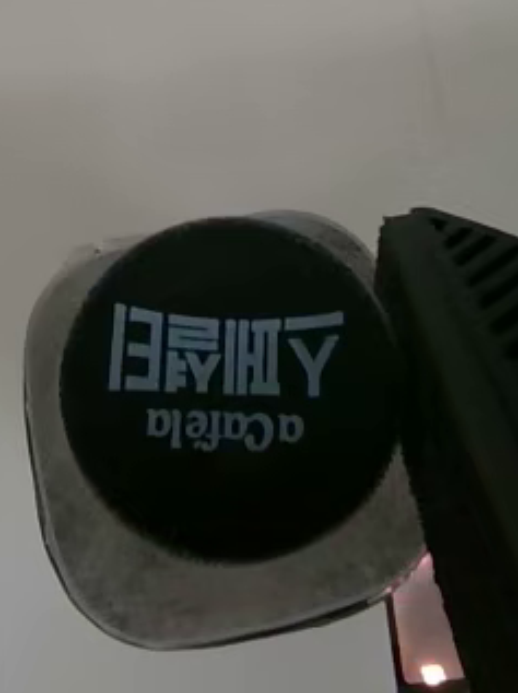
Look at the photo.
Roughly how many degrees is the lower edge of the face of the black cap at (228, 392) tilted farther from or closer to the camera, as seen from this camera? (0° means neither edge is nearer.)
5° closer.

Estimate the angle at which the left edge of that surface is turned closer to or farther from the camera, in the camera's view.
1° closer.

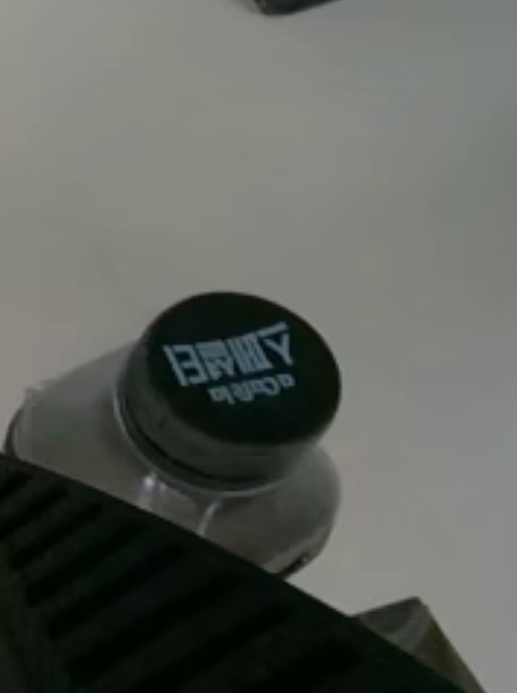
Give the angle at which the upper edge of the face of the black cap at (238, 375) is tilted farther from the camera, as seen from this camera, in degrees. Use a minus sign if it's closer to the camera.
31

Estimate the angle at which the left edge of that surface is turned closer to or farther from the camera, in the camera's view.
21° closer.

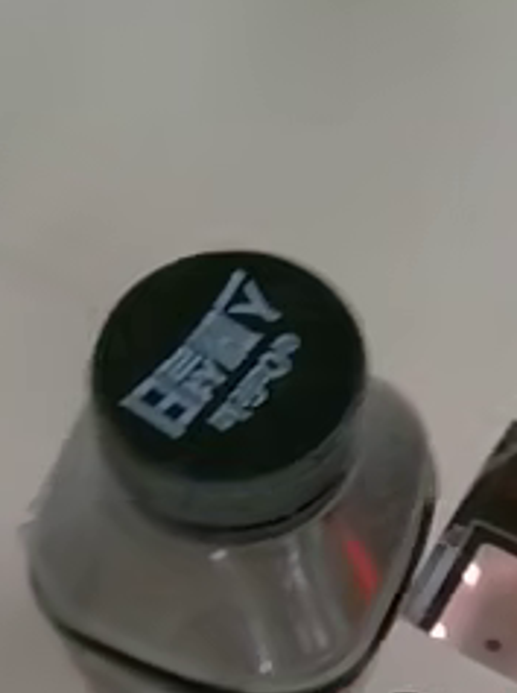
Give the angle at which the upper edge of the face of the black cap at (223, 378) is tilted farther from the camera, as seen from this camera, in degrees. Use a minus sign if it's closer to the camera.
28

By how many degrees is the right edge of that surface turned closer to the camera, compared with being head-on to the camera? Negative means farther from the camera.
0

